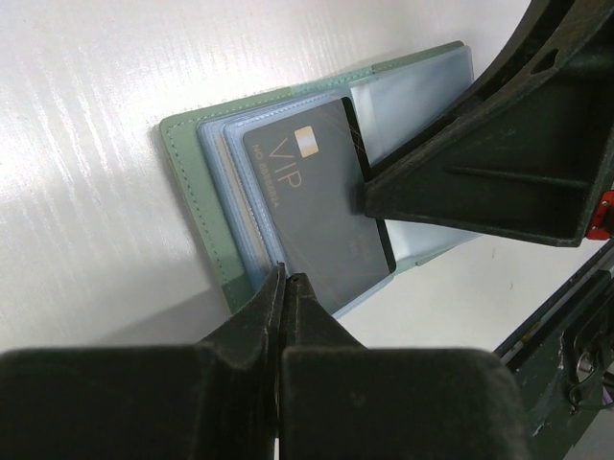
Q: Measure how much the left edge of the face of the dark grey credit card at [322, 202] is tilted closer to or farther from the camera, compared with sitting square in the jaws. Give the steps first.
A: Normal (right, down, forward): [0.52, 0.05, -0.85]
Line between the fingertips: [1.00, 0.00, -0.01]
Result: 32 degrees closer to the camera.
